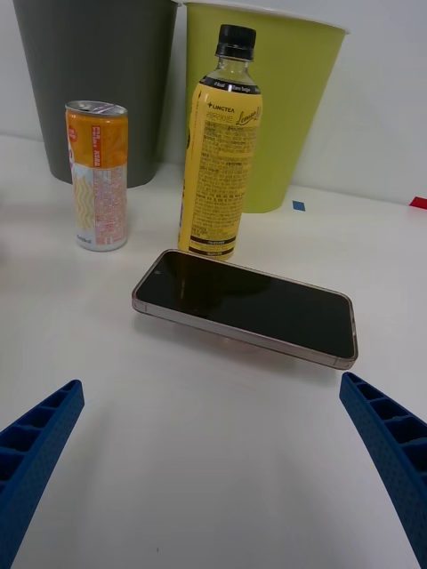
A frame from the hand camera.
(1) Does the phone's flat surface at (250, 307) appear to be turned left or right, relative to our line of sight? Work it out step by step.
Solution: Normal (right, down, forward): x=0.15, y=-0.80, z=-0.58
Result: Right
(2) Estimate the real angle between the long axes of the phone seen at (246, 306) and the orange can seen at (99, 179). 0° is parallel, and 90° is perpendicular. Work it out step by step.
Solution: Ends: left (138, 273); right (361, 341)
Axis, right to left (right, down, forward): x=-0.95, y=-0.28, z=0.15
Other ends: upper (96, 101); lower (102, 250)
Other axis, lower to upper: x=0.14, y=-0.82, z=-0.56
Result: 89°
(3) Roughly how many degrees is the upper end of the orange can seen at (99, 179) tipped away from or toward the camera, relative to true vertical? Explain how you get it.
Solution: Ends: upper (96, 101); lower (102, 250)
Axis, lower to upper (right, down, forward): x=0.14, y=-0.82, z=-0.56
Up: x=0.15, y=-0.81, z=-0.57
Result: 1° away
